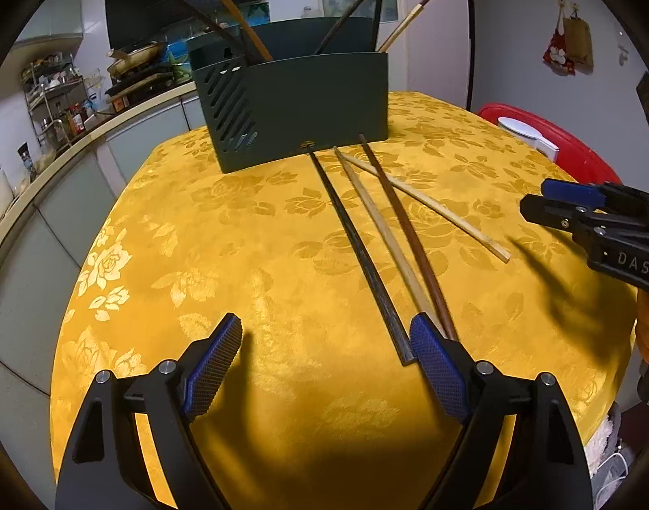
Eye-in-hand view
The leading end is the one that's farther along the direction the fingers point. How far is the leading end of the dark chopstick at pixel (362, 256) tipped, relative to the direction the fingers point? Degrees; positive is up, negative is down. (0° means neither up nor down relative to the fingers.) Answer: 30
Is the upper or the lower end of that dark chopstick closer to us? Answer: The lower end
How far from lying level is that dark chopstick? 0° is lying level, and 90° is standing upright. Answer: 0°
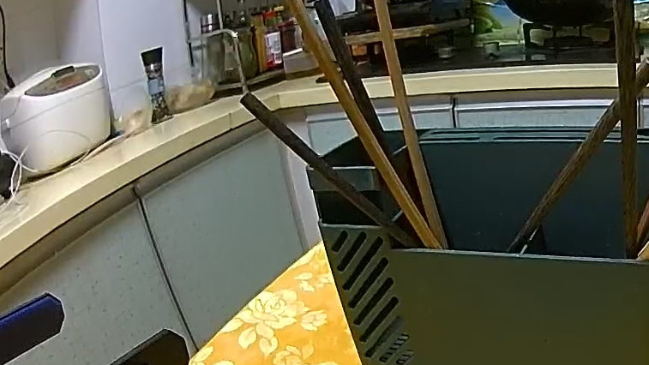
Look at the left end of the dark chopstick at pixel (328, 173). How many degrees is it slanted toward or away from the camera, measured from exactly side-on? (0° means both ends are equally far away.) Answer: 8° toward the camera
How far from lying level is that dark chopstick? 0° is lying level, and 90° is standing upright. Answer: 53°
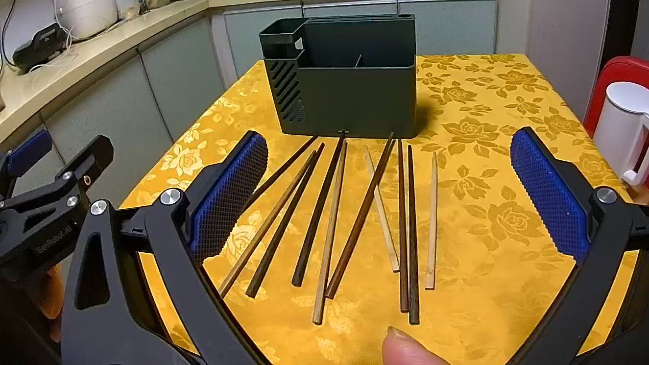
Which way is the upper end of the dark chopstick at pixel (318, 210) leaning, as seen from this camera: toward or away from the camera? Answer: Away from the camera
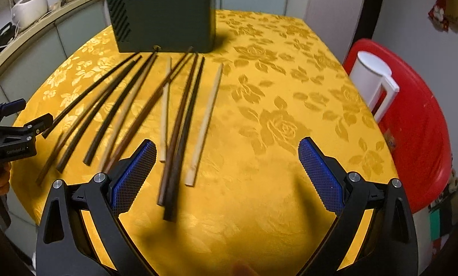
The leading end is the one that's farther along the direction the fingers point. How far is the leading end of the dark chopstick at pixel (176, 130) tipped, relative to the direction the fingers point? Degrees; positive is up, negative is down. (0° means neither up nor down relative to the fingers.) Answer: 26
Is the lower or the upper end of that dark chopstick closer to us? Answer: The lower end
